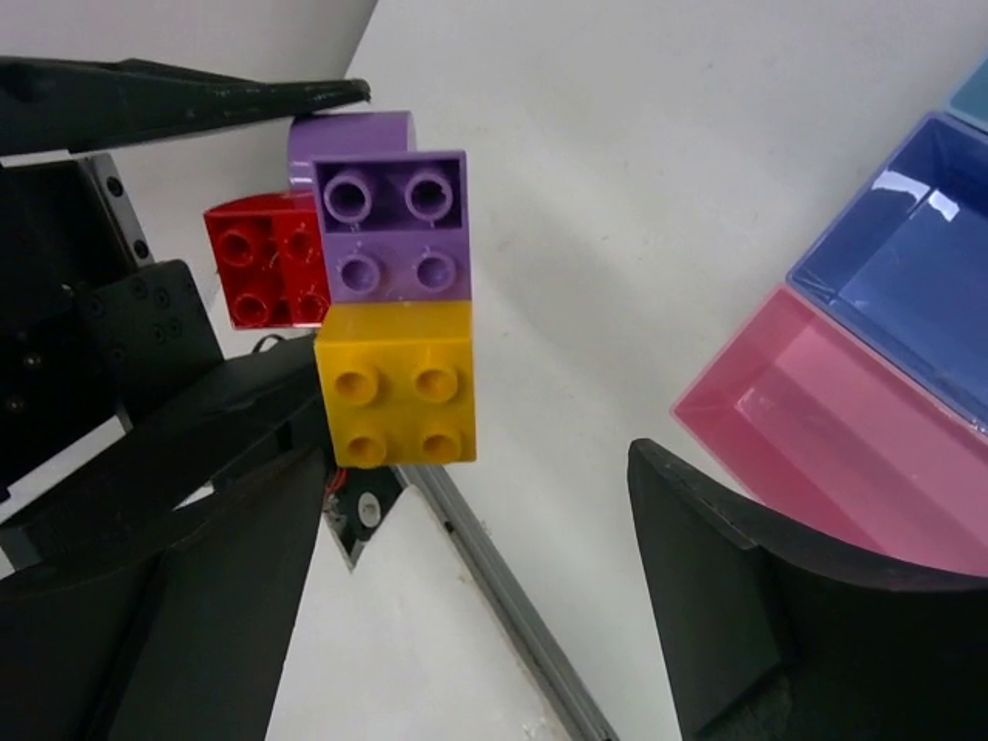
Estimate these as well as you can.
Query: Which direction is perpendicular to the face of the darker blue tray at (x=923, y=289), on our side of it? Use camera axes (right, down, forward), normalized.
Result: (-0.67, -0.01, -0.74)
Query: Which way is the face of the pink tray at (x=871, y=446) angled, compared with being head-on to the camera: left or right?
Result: Left
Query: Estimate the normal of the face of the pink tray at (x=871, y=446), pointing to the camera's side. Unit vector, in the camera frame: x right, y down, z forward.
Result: (-0.66, -0.01, -0.75)
